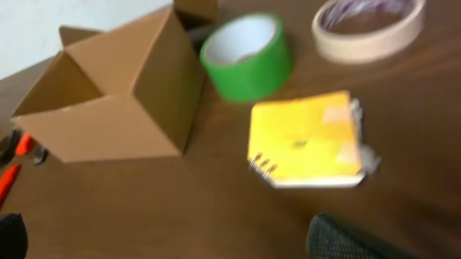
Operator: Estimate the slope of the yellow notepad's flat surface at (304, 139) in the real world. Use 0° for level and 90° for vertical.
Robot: 3 degrees
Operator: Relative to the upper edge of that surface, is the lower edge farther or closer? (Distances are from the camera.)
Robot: Closer
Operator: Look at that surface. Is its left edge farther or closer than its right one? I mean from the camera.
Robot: Farther
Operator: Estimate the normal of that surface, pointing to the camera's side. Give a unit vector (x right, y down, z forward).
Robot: x=-0.35, y=-0.59, z=-0.73
